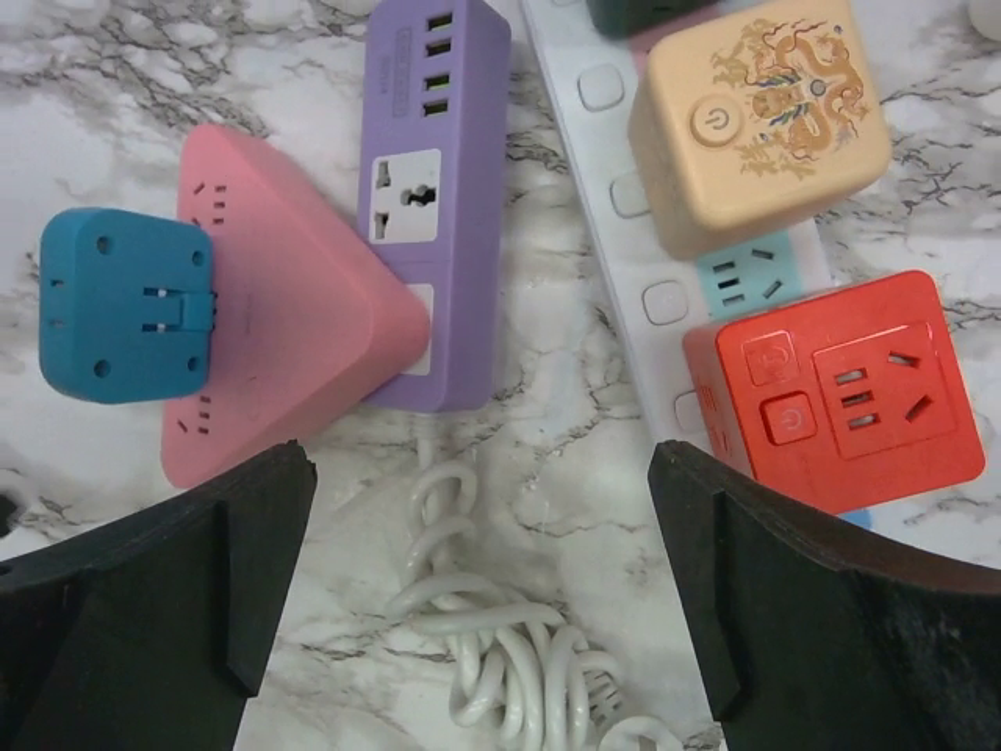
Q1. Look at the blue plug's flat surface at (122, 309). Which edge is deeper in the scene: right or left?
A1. The right edge

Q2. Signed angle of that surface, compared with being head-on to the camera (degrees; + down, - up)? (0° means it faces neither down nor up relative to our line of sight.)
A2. 2

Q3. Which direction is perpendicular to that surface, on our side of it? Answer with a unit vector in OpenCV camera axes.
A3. x=0.93, y=0.08, z=-0.37

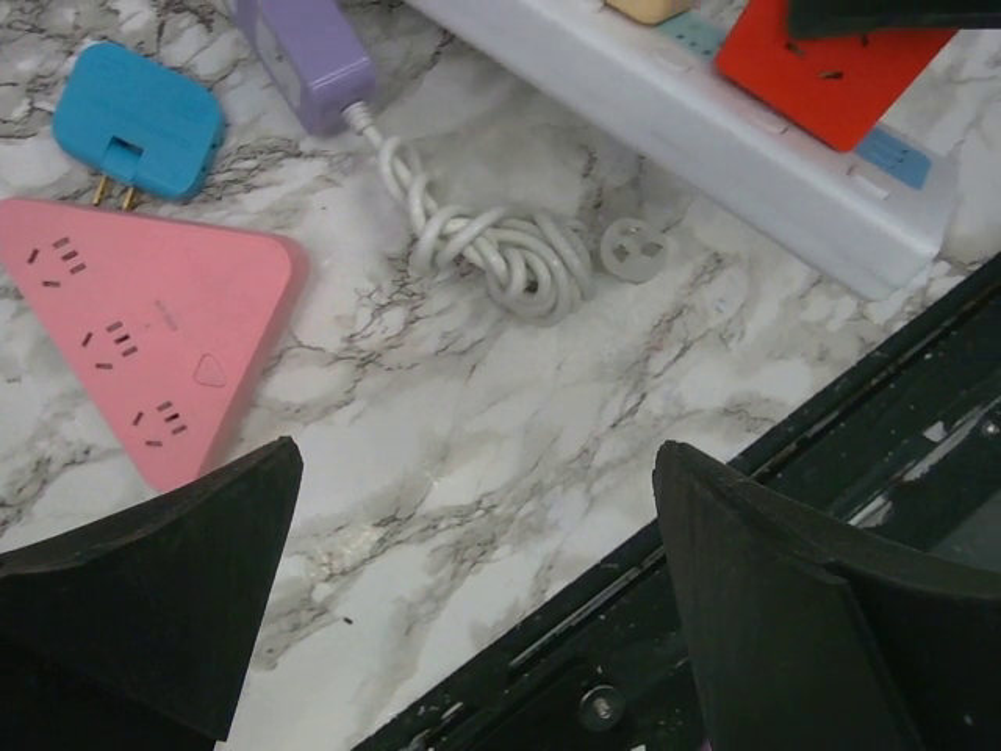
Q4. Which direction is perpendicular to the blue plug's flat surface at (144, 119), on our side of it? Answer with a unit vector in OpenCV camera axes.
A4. x=0.21, y=0.12, z=-0.97

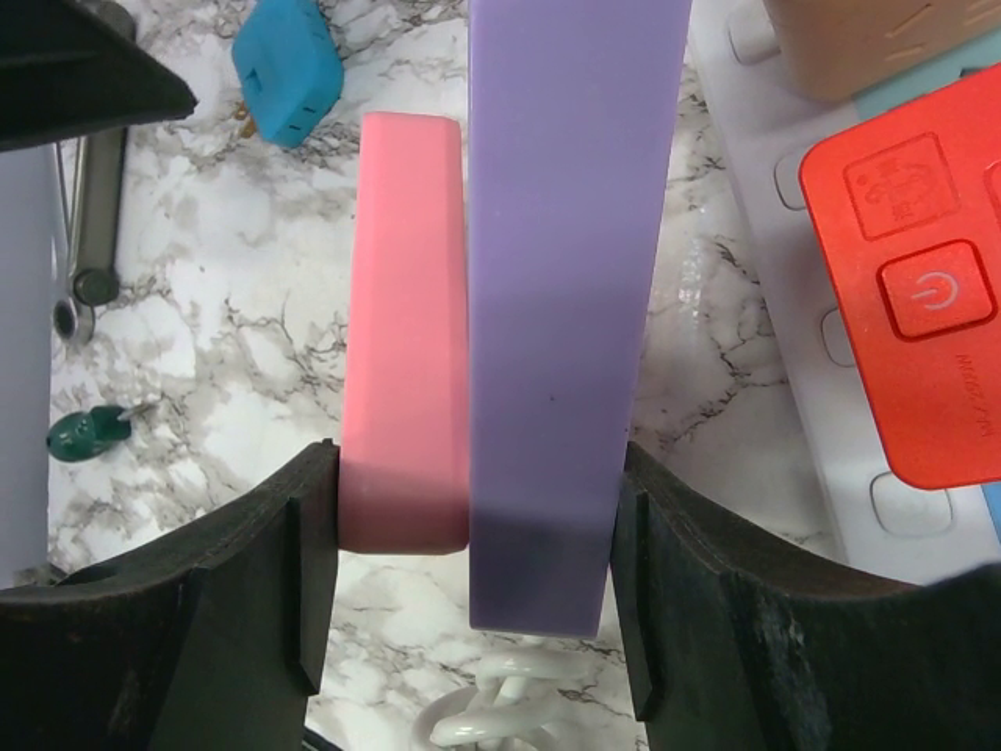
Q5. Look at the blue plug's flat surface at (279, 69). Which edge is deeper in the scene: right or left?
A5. The left edge

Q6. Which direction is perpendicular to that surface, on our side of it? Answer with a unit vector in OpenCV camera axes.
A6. x=-0.56, y=0.03, z=-0.82

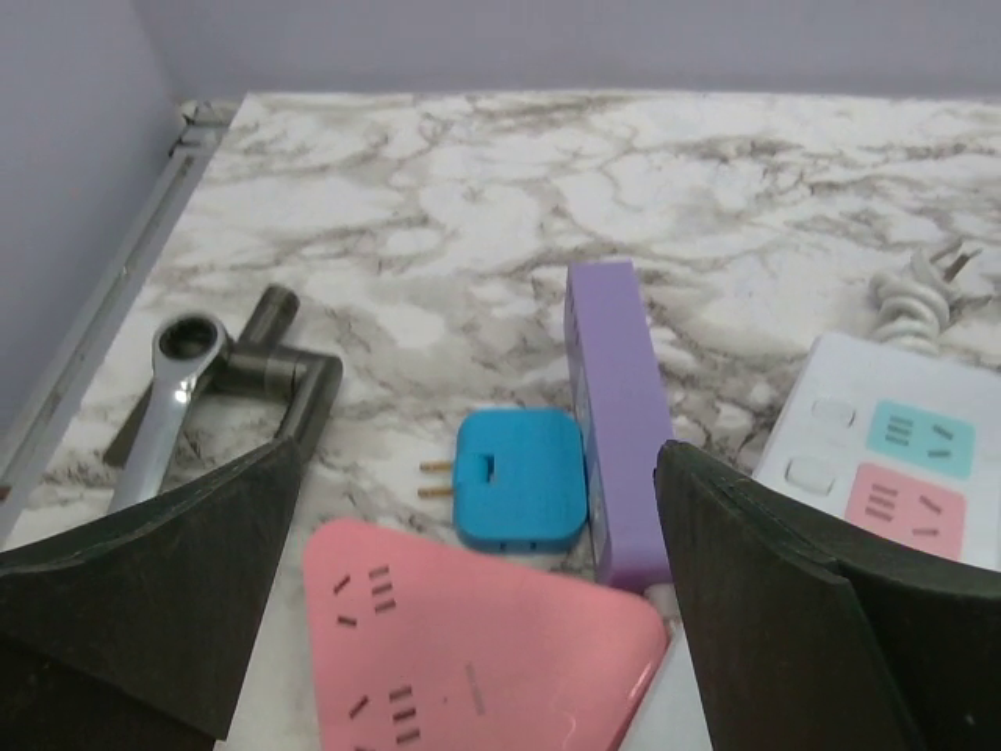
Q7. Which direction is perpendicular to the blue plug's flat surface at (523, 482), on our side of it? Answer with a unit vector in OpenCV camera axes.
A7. x=-0.04, y=-0.62, z=-0.79

